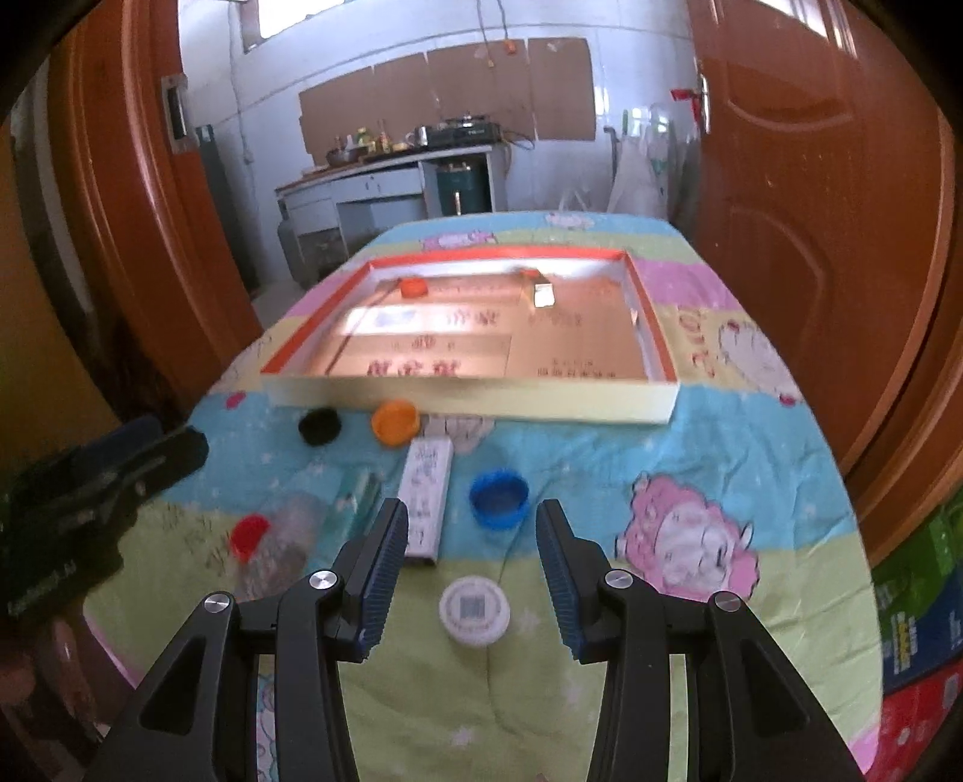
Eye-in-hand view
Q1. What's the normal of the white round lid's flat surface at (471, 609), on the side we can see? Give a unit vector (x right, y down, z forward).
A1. (-0.12, -0.72, -0.68)

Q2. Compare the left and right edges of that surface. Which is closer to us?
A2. The right edge.

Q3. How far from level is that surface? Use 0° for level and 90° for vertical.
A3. 3 degrees.

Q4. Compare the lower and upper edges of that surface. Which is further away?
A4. The upper edge.

